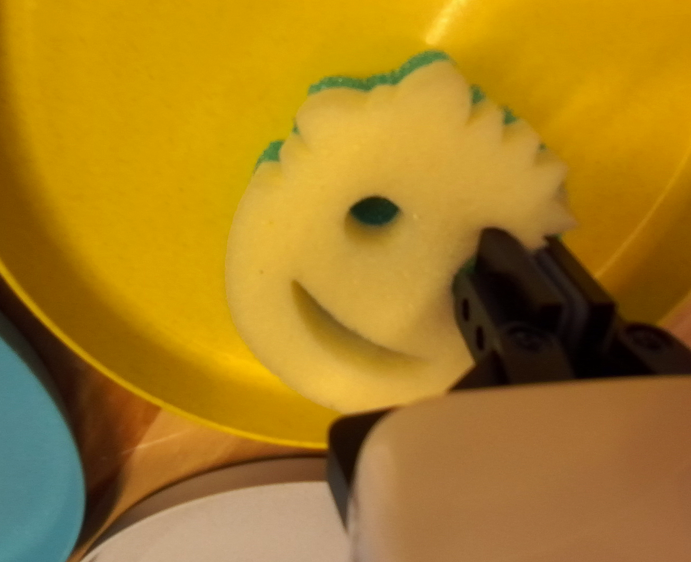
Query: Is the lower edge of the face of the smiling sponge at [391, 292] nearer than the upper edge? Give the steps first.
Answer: Normal (right, down, forward): [0.05, 0.46, -0.89]
Result: no
